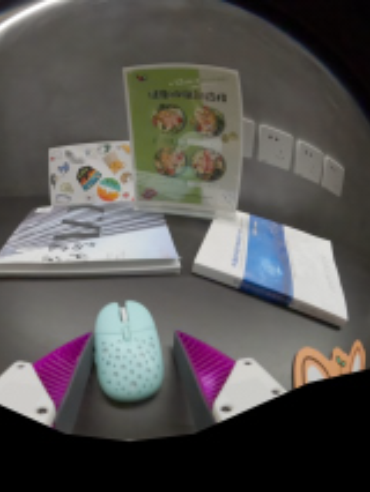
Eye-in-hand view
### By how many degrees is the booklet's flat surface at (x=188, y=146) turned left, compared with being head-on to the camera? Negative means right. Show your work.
Normal (right, down, forward): [-0.09, 0.54, -0.84]
Result: 3

